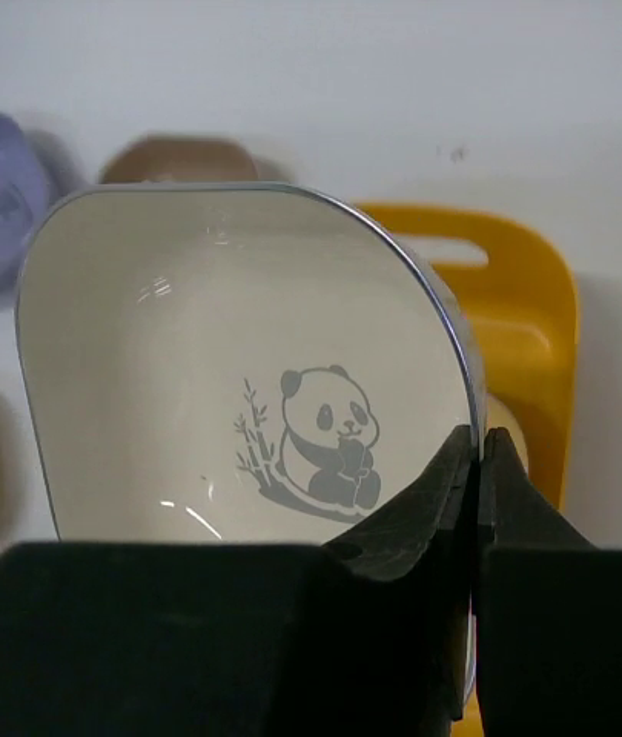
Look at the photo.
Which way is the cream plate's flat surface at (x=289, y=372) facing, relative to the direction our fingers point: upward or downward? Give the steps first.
Normal (right, down, forward): [-0.53, 0.23, -0.81]
Fingers: [0.20, -0.77, 0.61]
Result: Upward

